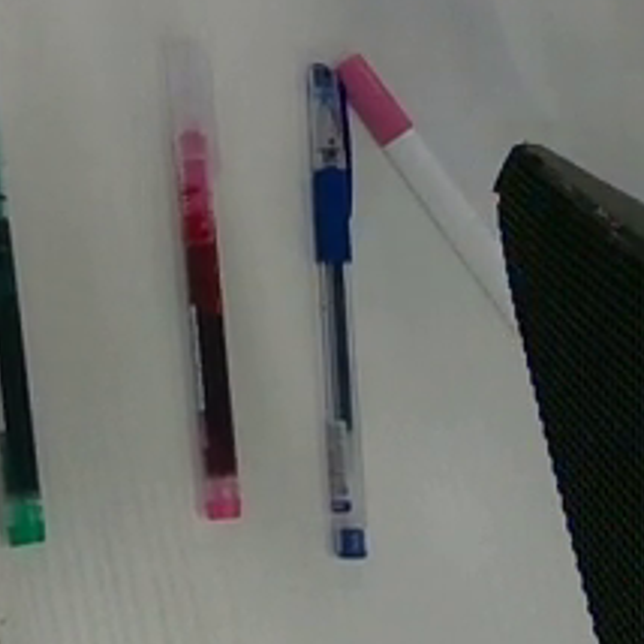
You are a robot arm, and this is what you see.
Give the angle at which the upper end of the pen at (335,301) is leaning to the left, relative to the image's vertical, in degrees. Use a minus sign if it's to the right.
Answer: 3
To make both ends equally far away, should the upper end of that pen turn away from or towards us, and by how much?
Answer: Turn it towards us by 10 deg
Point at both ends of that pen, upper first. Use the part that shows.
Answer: (324,64) and (347,558)
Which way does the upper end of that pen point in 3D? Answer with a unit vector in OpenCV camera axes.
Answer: x=-0.03, y=-0.99, z=0.15
